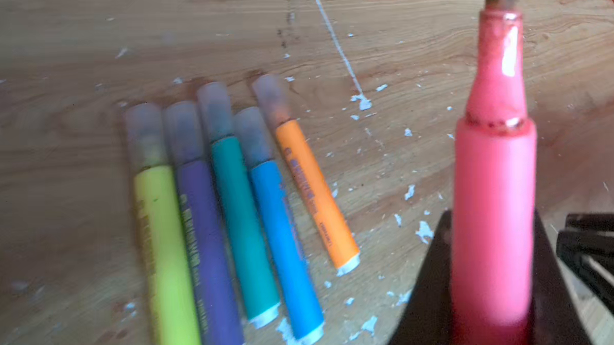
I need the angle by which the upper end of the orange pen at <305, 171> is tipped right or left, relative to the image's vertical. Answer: left by 25 degrees
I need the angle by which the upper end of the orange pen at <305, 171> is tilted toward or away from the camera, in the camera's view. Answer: away by 8 degrees
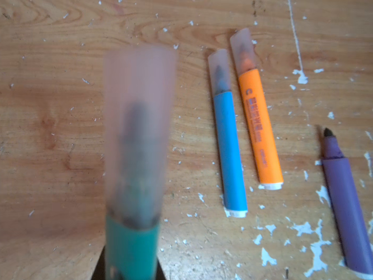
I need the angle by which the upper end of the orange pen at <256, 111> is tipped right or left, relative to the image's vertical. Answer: left by 13 degrees
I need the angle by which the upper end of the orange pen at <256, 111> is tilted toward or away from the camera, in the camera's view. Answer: away by 8 degrees
